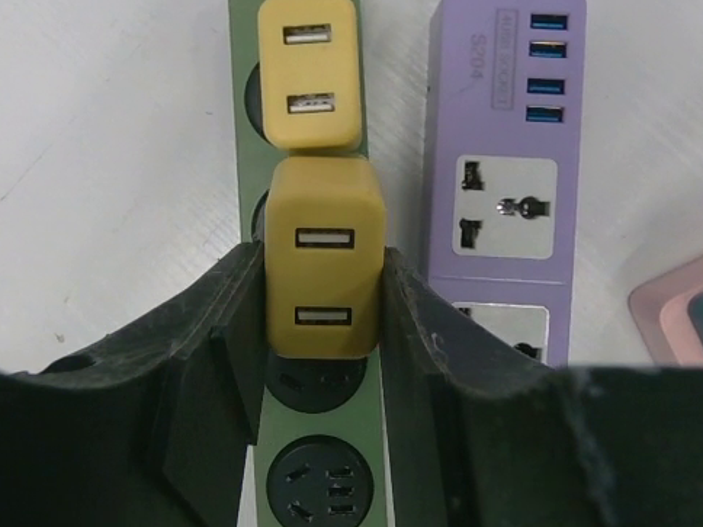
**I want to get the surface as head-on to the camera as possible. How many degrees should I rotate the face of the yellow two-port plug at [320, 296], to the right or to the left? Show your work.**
Normal (right, down, forward): [0.05, 0.48, -0.88]
Result: 0 deg

